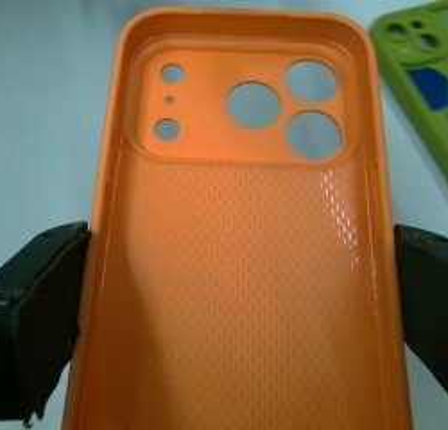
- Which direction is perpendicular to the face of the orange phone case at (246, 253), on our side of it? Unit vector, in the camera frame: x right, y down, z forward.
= [0.05, -0.33, -0.94]
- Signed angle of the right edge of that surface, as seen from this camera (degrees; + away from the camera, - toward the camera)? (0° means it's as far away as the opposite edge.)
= 6
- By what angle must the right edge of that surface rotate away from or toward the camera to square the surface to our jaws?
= turn it 1 degree away from the camera
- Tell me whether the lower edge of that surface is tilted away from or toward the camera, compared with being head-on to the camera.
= toward the camera
